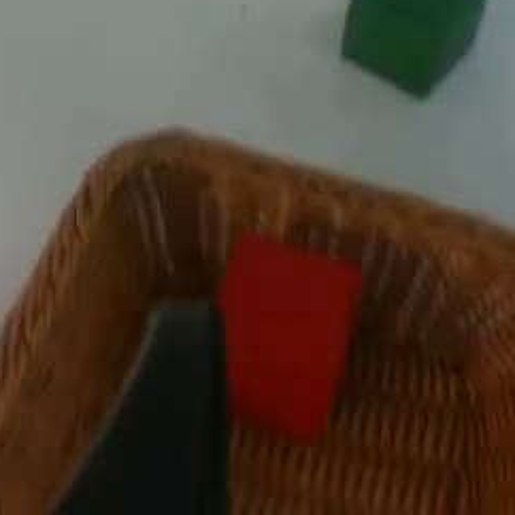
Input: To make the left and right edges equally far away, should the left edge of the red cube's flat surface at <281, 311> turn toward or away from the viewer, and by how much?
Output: Turn it 7 degrees away from the viewer
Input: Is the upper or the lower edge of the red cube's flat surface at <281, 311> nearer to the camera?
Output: Lower
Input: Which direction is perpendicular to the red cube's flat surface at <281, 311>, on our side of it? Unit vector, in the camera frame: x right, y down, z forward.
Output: [0.10, -0.56, -0.83]
